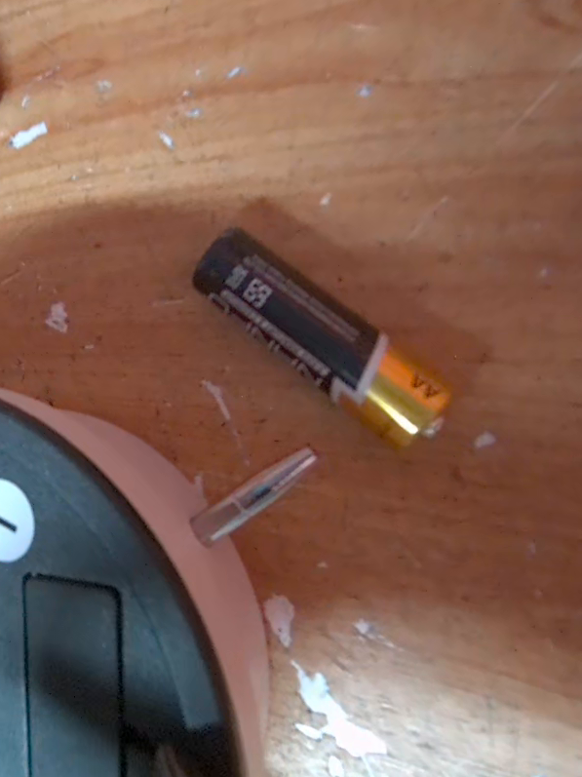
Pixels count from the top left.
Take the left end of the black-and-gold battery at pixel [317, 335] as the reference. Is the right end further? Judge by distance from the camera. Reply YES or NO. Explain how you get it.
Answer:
Ends: right [436, 431]; left [209, 248]
Axis, left to right (right, down, forward): [0.75, 0.65, -0.12]
Result: NO
